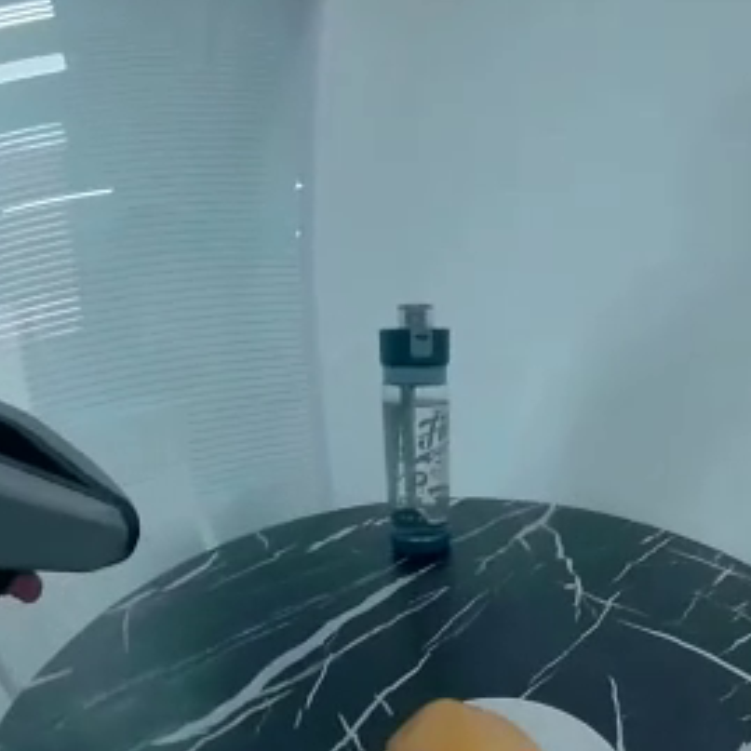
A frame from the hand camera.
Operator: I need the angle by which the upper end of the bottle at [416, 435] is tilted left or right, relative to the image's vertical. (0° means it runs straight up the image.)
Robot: 2° left.
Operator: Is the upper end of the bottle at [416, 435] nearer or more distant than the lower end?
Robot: Nearer.
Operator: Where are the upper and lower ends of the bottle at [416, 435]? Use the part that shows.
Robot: [413, 305] and [421, 557]
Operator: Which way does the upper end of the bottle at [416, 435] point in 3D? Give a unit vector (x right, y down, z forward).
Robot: [-0.05, -0.99, -0.09]
